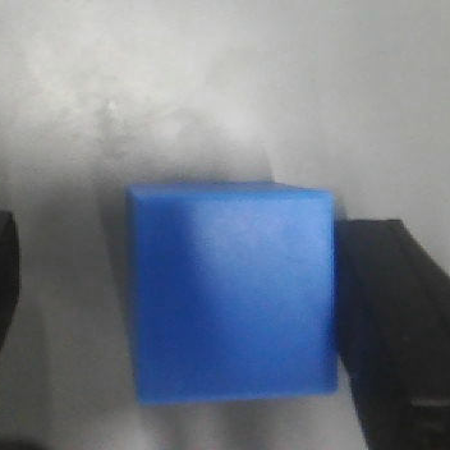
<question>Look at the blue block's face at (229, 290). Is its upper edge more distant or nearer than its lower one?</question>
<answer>nearer</answer>
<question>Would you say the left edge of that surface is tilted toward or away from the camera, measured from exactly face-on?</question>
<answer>toward</answer>
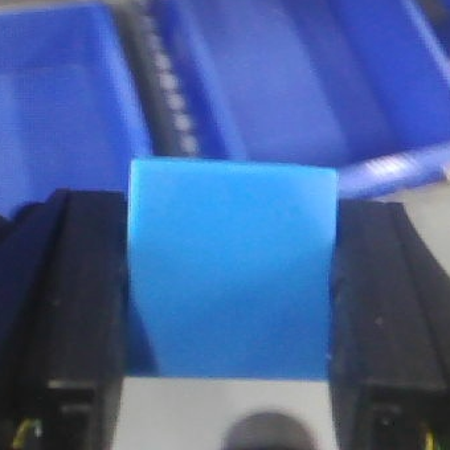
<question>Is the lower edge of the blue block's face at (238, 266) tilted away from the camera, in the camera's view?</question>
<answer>yes</answer>
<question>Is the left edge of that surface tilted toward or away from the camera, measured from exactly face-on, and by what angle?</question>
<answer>toward by 6 degrees</answer>
